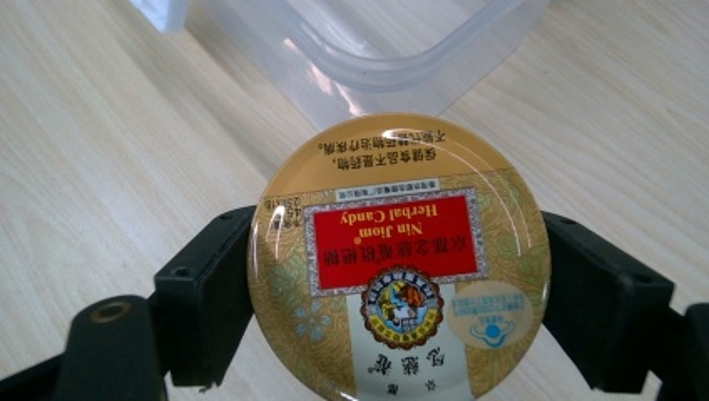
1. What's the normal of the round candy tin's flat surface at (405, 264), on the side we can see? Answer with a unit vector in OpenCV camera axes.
x=-0.03, y=-0.13, z=-0.99
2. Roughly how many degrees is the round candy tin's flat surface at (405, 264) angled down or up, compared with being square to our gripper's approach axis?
Up by 25 degrees
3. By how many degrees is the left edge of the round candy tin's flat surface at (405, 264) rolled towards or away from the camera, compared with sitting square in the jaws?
Away by 2 degrees
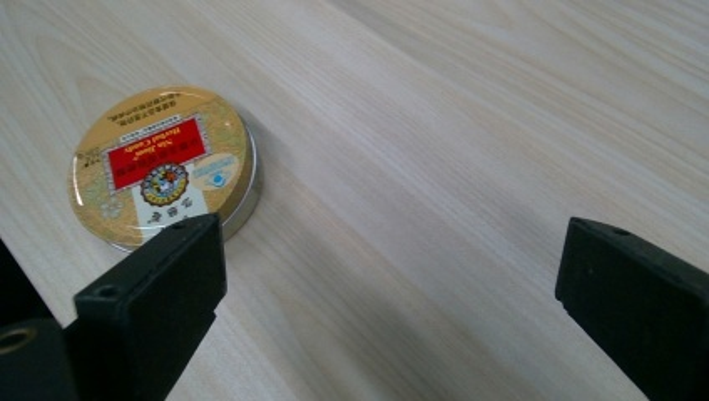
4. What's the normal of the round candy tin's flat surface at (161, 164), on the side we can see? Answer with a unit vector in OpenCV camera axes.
x=-0.05, y=-0.36, z=-0.93
